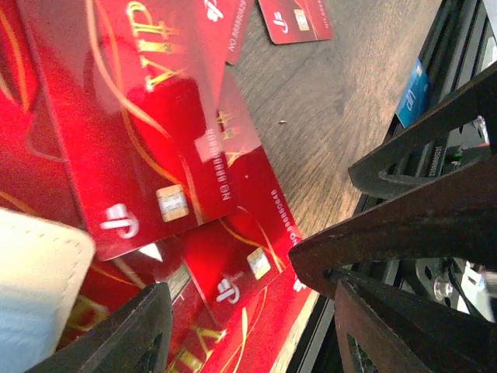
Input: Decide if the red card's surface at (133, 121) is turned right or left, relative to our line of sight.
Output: right
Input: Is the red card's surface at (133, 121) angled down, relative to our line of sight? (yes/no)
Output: no
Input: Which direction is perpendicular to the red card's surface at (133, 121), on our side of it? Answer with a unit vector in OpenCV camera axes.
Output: [0.61, -0.12, -0.78]
